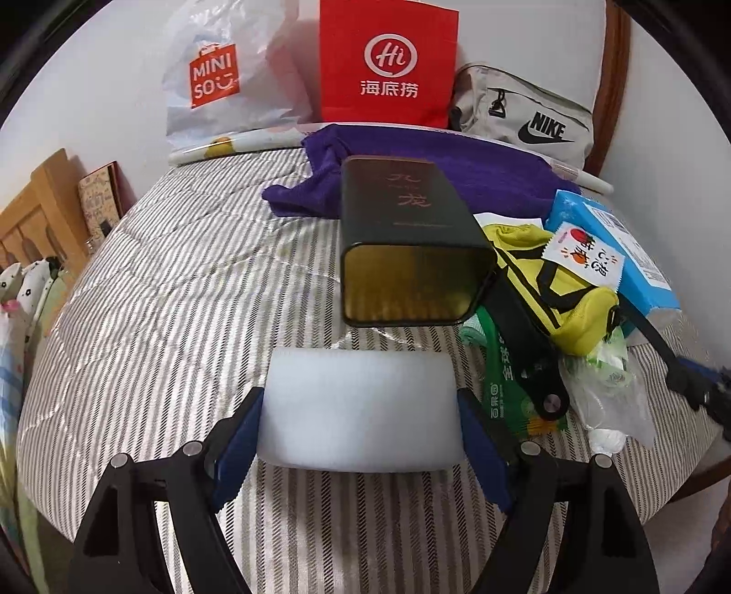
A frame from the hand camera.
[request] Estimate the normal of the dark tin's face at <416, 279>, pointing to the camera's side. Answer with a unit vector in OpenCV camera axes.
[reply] x=0.06, y=0.74, z=-0.67
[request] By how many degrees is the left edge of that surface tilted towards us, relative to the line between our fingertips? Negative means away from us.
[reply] 3
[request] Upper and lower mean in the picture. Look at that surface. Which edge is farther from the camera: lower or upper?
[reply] The lower edge
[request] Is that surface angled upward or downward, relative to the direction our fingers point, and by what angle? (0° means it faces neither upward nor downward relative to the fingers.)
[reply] Downward by 37°
